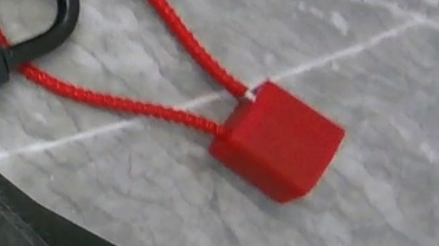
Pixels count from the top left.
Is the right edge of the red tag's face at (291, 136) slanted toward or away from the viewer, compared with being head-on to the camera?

Away from the viewer

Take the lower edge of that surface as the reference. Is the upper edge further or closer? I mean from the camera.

Further

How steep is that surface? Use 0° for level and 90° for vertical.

10°

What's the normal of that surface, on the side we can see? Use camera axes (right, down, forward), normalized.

[0.44, -0.29, -0.85]

